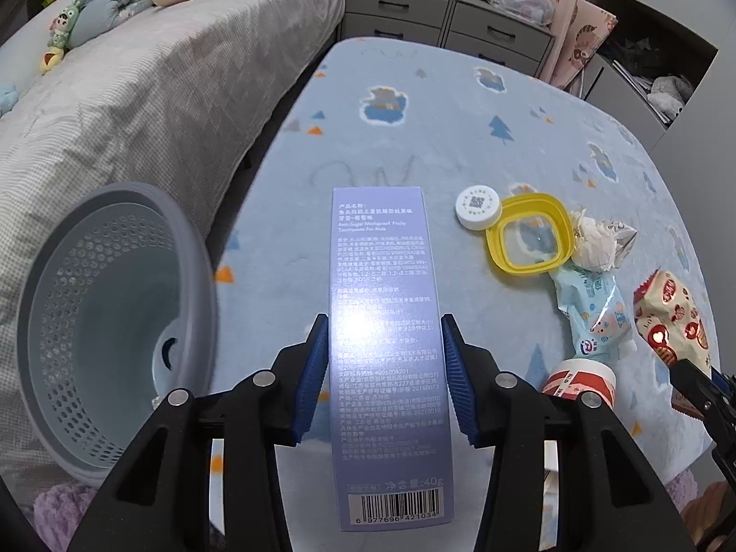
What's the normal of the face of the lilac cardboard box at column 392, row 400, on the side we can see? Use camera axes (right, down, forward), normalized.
x=0.03, y=-0.41, z=-0.91
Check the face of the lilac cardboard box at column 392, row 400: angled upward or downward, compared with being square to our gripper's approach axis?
upward
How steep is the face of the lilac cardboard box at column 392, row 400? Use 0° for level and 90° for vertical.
3°
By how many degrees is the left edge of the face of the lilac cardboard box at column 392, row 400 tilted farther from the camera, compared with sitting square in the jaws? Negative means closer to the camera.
-3
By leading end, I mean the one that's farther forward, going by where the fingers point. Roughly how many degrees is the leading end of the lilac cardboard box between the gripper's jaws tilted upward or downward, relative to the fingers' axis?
upward by 47°
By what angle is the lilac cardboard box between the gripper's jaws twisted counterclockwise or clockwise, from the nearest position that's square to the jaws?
counterclockwise by 4°
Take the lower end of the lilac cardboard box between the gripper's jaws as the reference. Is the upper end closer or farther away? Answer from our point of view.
farther away
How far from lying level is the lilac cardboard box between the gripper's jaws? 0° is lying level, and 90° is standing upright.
1°
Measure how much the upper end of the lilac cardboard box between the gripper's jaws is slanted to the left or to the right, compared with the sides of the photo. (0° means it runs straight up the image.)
to the left by 3°
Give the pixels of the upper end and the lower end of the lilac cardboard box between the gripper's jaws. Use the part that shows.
column 379, row 185 and column 397, row 529
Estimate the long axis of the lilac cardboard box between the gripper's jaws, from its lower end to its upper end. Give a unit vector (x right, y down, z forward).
x=-0.02, y=-0.92, z=0.40
